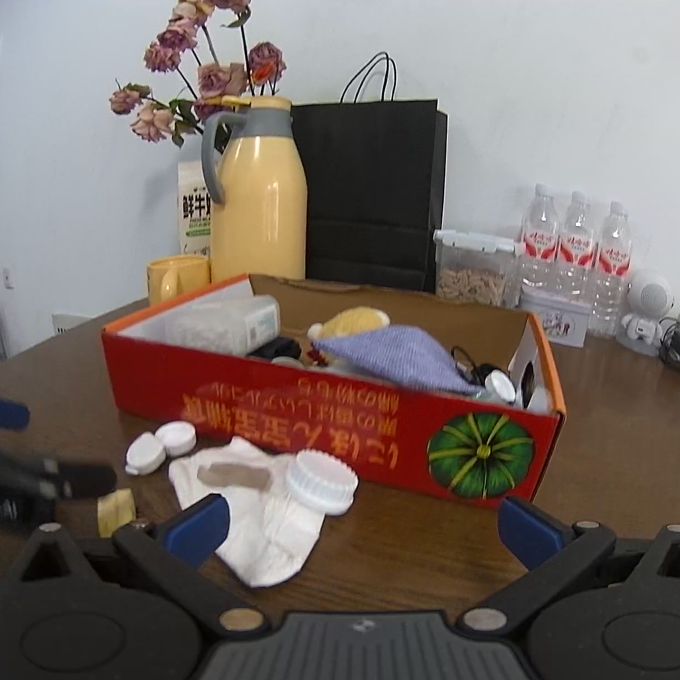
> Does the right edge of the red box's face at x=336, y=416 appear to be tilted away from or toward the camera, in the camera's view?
Toward
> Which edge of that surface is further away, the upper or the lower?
Lower
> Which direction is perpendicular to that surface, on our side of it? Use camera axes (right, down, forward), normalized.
(-0.35, 0.34, -0.87)
